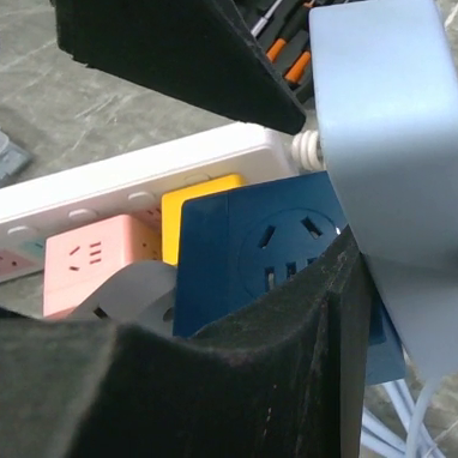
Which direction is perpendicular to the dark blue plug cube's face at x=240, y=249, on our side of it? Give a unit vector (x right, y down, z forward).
x=-0.35, y=-0.44, z=-0.83
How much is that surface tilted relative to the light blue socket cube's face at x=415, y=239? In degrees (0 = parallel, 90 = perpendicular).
82 degrees.
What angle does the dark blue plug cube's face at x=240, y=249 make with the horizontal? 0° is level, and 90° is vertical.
9 degrees.
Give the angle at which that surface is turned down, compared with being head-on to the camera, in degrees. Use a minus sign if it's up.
-26
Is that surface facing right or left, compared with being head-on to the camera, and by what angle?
Left by 22 degrees.
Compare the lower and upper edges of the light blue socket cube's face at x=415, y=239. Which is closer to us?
The upper edge.
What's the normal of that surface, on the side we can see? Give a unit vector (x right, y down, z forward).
x=-0.08, y=0.82, z=-0.57
